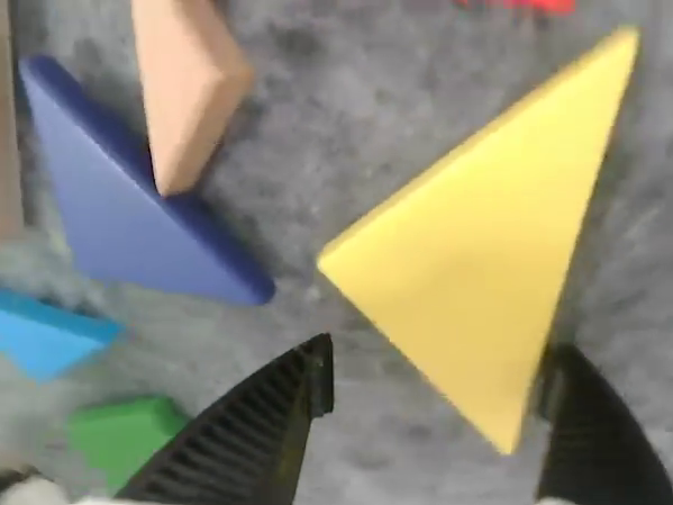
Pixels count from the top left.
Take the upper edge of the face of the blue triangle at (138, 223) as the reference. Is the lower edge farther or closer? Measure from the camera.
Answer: farther
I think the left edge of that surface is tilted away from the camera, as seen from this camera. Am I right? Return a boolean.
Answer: true
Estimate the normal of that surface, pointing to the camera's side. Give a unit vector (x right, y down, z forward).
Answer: (-0.22, 0.48, -0.85)
